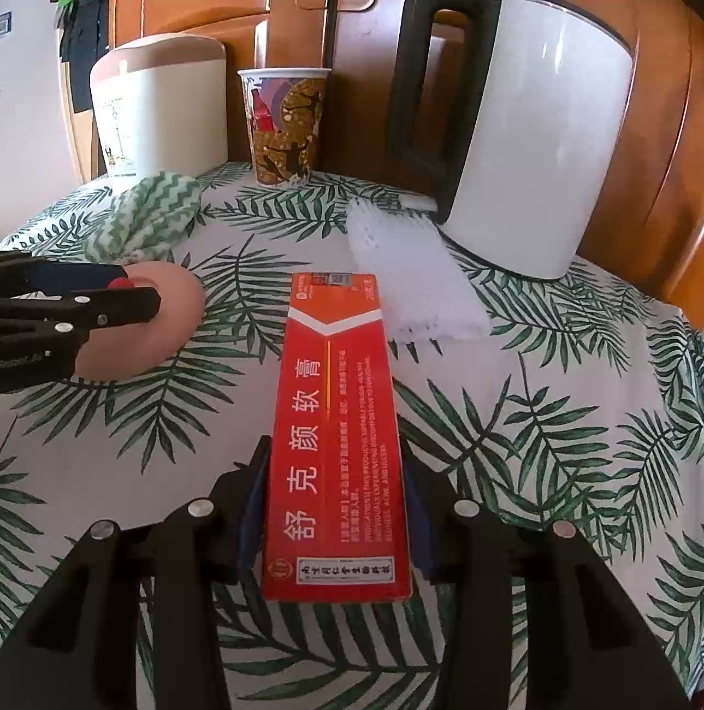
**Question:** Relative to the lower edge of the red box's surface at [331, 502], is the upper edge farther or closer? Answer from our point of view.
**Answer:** farther

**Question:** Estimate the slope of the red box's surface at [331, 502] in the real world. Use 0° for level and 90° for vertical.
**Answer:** 2°

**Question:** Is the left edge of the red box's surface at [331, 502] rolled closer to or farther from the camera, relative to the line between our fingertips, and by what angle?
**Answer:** closer by 1°

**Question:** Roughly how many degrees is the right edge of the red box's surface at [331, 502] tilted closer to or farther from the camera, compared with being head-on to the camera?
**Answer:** farther by 2°

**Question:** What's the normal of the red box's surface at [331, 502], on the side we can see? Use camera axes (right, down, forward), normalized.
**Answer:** x=0.08, y=-0.67, z=-0.74

